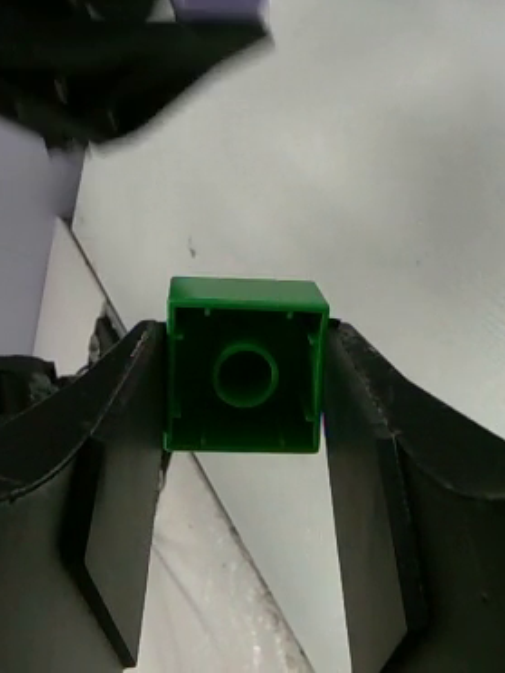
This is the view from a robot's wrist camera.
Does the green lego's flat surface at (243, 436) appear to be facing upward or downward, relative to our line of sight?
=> Down
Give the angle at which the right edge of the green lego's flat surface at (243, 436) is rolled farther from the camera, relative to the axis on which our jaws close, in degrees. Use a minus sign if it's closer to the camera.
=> 8
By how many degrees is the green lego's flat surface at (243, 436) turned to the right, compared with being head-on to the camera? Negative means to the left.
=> 7
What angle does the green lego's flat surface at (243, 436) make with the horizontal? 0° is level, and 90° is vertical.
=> 66°
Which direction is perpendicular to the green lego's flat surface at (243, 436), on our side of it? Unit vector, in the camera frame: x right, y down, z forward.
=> (0.13, 0.25, -0.96)
